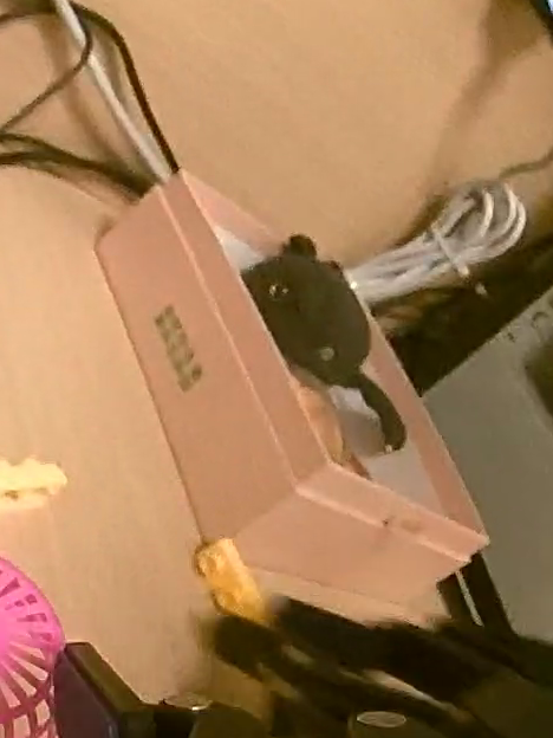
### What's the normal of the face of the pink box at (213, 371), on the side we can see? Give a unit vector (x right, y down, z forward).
x=-0.51, y=-0.33, z=-0.79

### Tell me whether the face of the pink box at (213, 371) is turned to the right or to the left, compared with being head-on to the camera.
Left.

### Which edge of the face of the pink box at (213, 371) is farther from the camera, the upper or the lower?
Upper.

